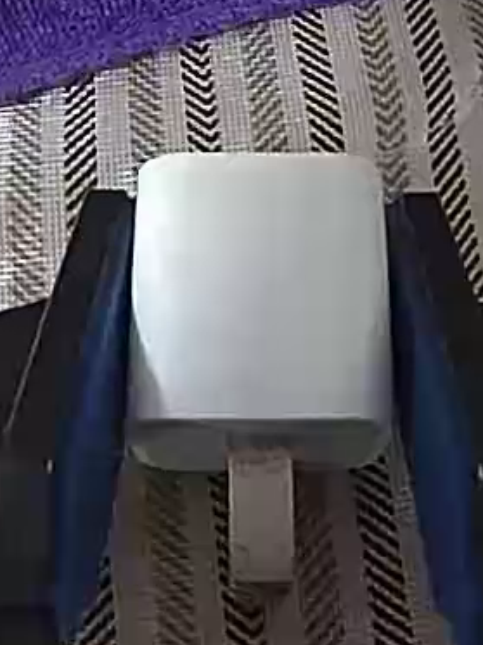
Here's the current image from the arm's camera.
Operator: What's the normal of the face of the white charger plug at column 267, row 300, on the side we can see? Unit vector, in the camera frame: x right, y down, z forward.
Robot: x=-0.07, y=-0.12, z=-0.99
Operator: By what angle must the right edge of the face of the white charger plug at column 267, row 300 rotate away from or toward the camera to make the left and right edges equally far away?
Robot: turn it 3° away from the camera
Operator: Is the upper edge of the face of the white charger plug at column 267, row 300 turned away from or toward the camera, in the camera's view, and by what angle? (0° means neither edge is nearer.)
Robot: 8° away
